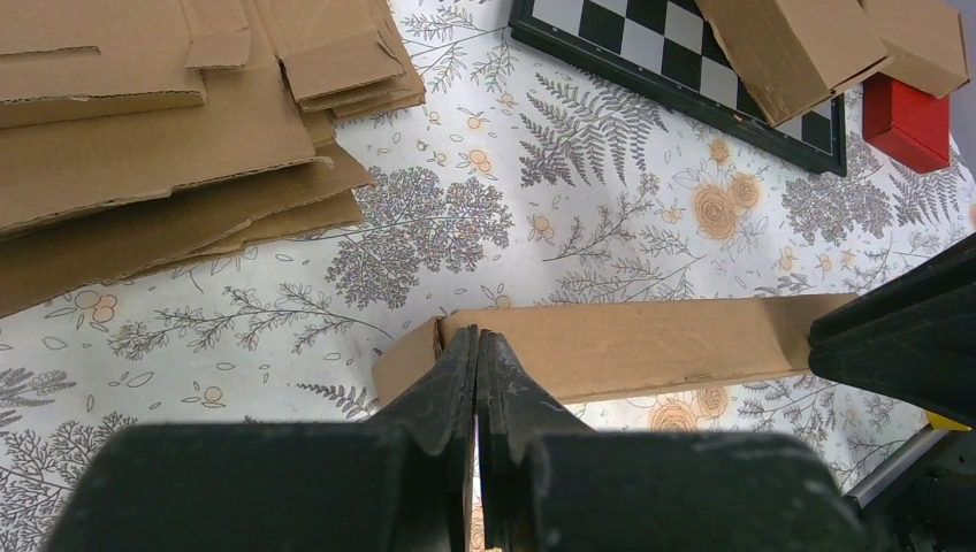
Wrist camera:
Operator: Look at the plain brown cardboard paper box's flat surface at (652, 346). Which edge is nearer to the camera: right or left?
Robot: The left edge
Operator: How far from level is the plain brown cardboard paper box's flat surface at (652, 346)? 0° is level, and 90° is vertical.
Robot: 7 degrees
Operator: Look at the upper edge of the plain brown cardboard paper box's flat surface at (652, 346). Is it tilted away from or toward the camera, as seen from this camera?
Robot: Away from the camera
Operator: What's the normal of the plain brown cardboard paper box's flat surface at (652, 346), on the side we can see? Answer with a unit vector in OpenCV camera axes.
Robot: x=0.33, y=-0.33, z=-0.88
